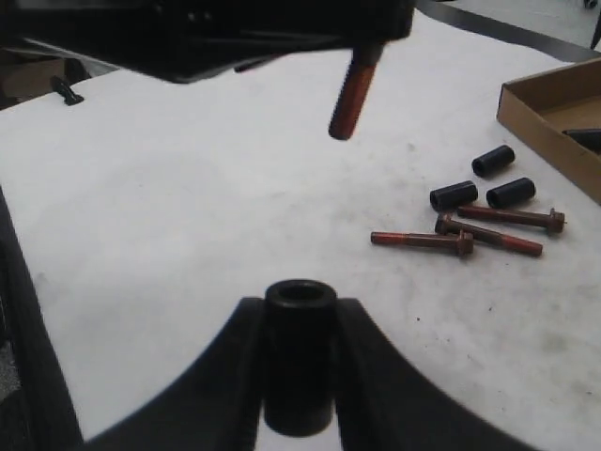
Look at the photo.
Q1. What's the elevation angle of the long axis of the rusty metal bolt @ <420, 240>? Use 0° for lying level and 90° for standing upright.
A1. 3 degrees

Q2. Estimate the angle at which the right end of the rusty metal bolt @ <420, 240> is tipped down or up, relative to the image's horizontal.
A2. 5 degrees down

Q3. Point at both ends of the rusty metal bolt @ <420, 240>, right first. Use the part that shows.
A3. <473, 245> and <371, 236>

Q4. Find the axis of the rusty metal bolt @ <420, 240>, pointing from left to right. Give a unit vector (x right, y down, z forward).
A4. (0.94, 0.08, -0.32)

